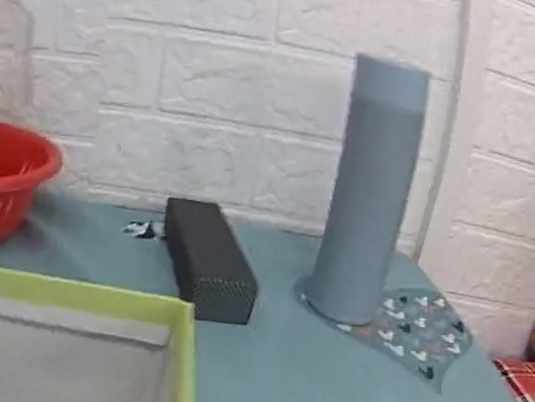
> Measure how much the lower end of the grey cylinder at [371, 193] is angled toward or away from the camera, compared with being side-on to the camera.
13° away from the camera
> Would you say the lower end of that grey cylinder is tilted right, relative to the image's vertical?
no
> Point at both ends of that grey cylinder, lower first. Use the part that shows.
[337, 322] and [392, 62]
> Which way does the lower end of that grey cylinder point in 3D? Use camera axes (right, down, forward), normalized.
[-0.20, 0.94, 0.27]
